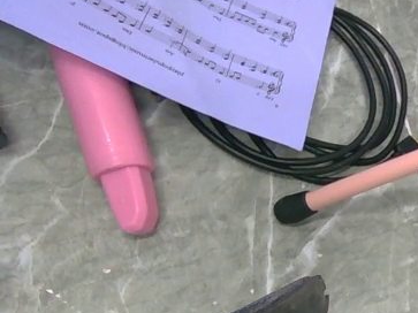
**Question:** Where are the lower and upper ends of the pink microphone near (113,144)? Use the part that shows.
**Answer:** (143,234) and (79,44)

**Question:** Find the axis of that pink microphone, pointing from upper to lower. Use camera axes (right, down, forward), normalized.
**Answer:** x=0.25, y=0.94, z=-0.25

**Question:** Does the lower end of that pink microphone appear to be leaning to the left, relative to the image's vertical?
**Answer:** nope

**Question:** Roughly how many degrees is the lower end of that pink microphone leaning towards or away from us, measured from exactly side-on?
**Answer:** towards by 17 degrees

